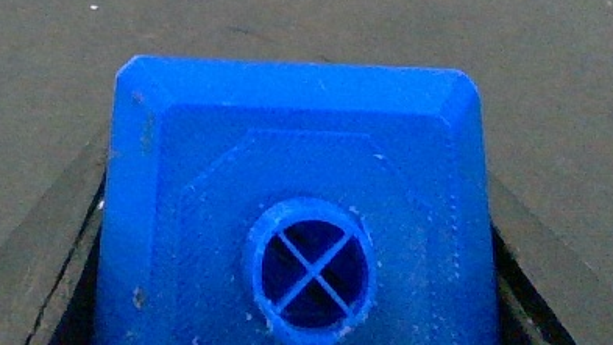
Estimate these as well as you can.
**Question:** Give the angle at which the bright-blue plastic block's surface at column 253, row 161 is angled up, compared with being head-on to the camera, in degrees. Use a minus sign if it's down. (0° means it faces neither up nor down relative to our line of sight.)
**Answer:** -1

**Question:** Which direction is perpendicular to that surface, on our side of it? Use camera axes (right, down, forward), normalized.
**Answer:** (0.17, 0.03, -0.99)

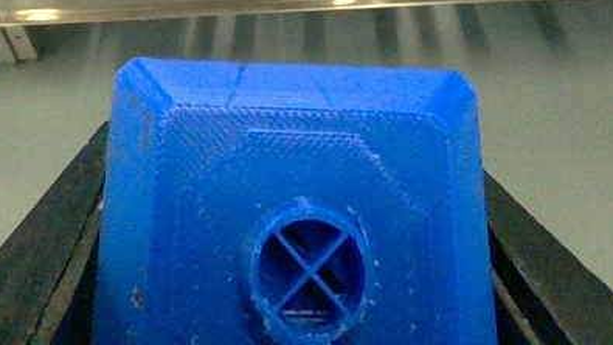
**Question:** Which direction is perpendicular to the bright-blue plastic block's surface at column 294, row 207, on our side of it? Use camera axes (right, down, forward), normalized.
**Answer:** (0.14, 0.20, -0.97)

